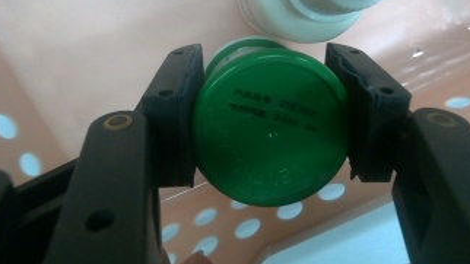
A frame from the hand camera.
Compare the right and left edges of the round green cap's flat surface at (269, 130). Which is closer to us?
Left

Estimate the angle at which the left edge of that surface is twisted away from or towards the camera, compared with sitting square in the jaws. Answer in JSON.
{"direction": "towards", "degrees": 7}

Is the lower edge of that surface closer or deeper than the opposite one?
Deeper

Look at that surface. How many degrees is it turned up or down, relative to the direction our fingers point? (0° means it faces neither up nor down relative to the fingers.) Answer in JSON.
{"direction": "up", "degrees": 9}

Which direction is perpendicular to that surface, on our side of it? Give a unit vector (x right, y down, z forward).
(0.08, 0.27, -0.96)

